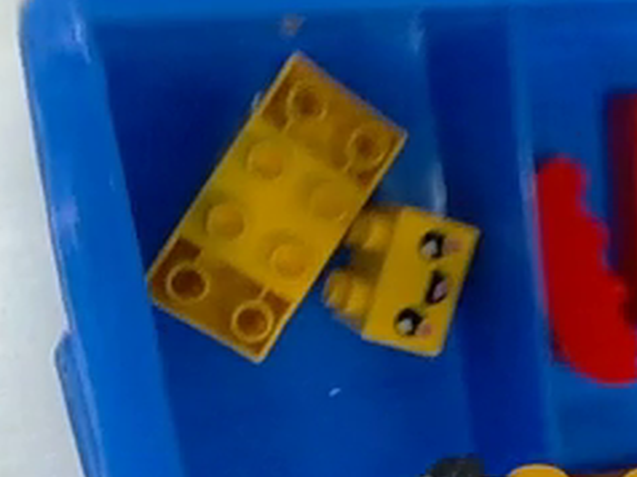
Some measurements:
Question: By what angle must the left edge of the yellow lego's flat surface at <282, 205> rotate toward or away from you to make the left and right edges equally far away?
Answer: turn it away from me by 8°

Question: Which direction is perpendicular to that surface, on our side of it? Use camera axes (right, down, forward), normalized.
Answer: x=0.17, y=0.06, z=-0.98

